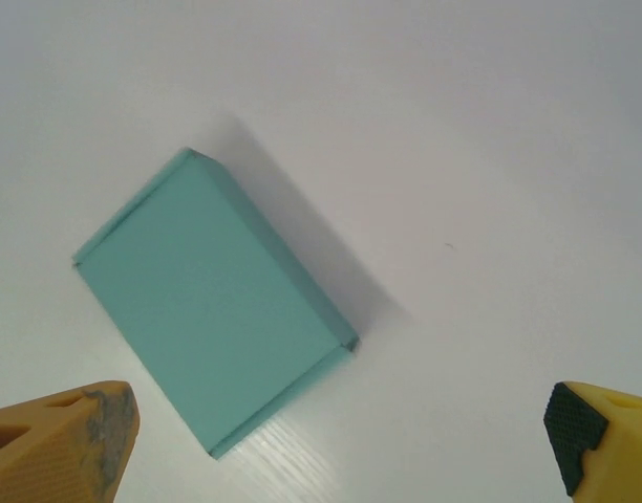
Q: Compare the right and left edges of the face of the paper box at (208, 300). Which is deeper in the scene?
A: Left
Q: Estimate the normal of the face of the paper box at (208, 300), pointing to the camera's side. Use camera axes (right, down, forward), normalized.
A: [-0.24, -0.04, -0.97]
